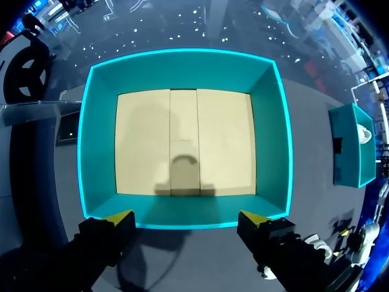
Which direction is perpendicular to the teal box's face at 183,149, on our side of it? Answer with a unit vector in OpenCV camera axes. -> (0.05, -0.09, -1.00)
